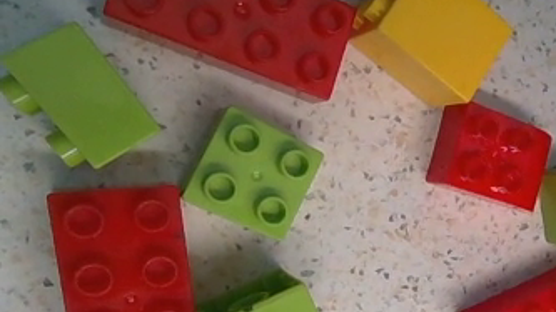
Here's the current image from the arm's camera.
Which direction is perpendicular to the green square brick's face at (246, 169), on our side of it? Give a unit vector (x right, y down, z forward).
x=0.21, y=0.00, z=-0.98
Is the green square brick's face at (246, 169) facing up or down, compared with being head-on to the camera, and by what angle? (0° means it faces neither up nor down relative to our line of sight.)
down by 1°
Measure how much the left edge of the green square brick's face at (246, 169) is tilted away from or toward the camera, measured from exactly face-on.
toward the camera by 10°
